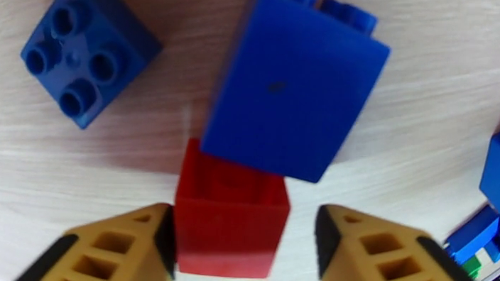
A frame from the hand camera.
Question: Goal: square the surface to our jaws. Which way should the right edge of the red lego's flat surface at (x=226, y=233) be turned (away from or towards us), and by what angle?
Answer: Turn it 4 degrees towards us.

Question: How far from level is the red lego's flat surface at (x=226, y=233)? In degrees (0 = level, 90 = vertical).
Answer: 3 degrees.

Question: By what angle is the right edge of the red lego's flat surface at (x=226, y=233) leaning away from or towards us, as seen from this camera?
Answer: 2 degrees away.

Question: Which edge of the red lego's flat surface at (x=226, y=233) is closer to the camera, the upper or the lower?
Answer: Upper.

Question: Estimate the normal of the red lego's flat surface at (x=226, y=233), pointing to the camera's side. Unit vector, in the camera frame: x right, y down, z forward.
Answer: [0.09, 0.52, -0.85]

